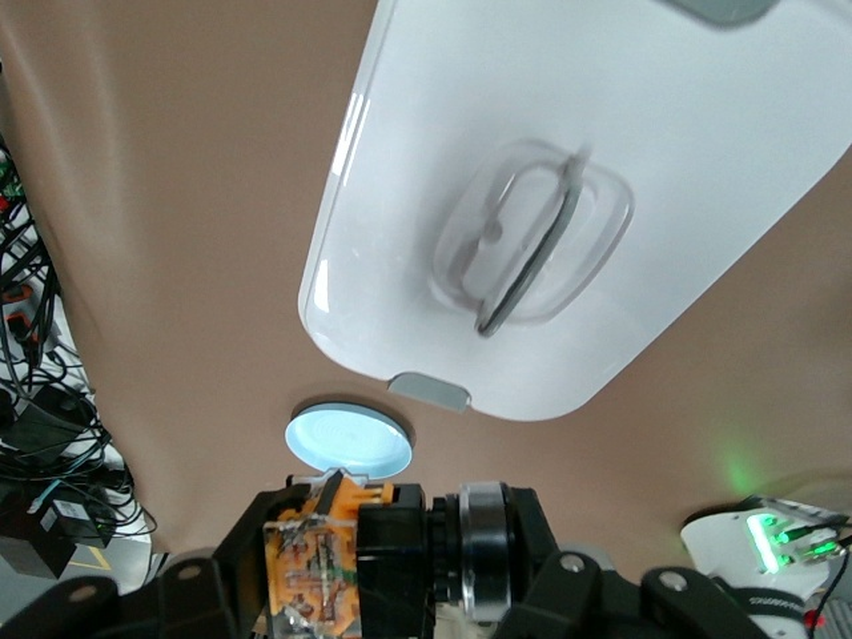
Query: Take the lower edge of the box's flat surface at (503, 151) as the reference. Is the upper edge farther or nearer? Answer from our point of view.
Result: Nearer.
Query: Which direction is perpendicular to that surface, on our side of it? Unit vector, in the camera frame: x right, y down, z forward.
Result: [-0.10, 0.69, -0.71]
